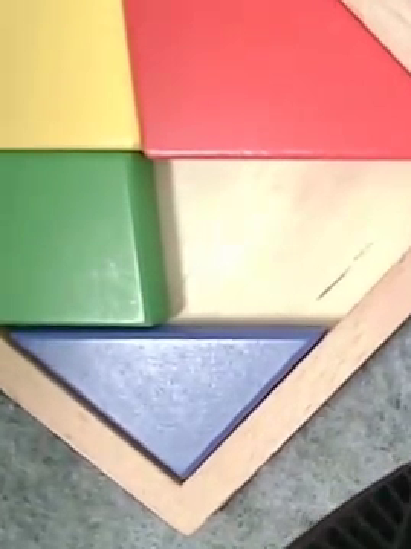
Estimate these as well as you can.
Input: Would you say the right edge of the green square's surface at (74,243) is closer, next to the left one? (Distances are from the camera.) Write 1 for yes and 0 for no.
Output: 1
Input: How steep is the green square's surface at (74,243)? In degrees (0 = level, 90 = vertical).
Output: 2°
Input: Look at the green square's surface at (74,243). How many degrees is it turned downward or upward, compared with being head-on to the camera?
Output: Down by 7°
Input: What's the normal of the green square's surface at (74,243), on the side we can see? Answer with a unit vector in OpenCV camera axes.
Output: (-0.37, 0.13, -0.92)
